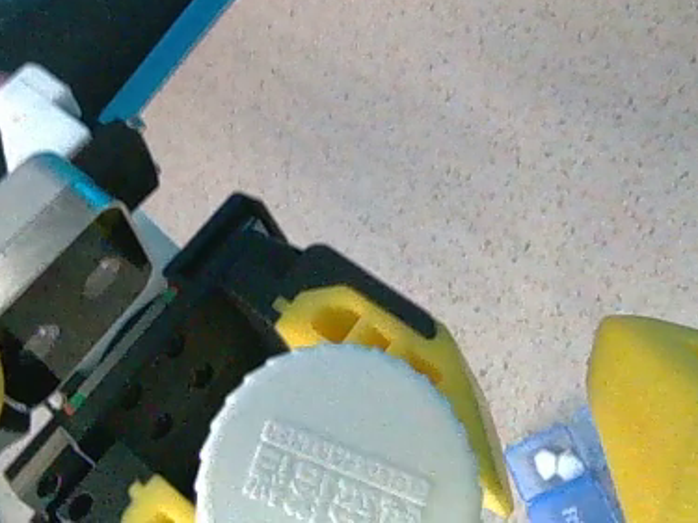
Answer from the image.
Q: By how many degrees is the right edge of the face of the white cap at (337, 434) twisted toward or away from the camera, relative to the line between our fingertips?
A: 1 deg away
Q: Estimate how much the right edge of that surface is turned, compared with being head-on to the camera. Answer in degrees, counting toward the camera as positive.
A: -4
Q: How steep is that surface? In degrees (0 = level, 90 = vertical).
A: 34 deg
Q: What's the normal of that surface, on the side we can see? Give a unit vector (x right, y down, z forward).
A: x=0.09, y=-0.31, z=-0.95
